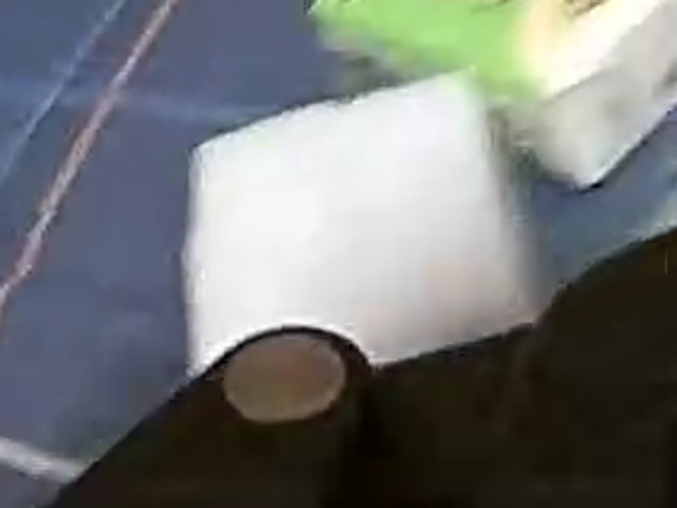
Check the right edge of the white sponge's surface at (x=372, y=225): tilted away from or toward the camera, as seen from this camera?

Toward the camera.

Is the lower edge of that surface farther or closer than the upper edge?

Closer.

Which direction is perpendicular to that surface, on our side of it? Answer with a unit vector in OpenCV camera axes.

(-0.40, -0.58, -0.71)

